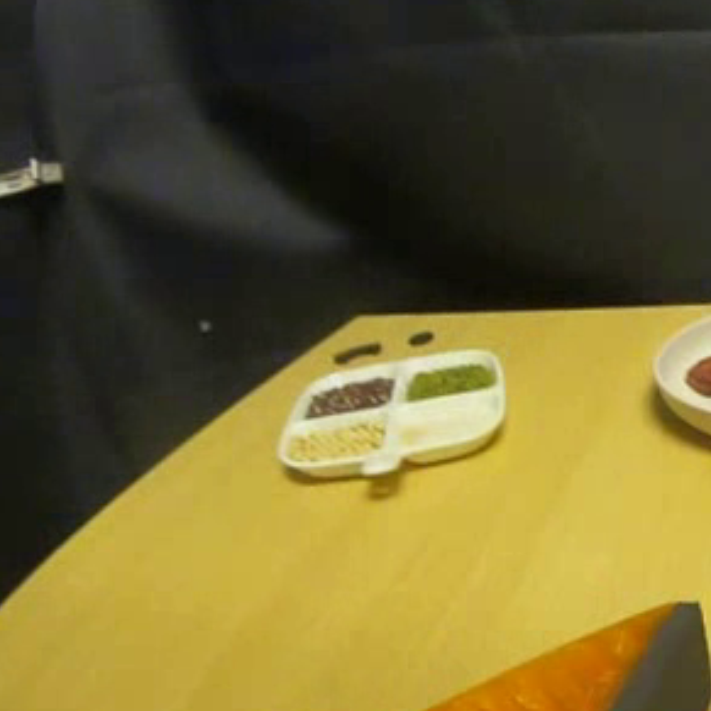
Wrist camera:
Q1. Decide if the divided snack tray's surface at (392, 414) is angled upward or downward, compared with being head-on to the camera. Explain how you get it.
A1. Normal (right, down, forward): [-0.24, -0.90, -0.37]
Result: upward

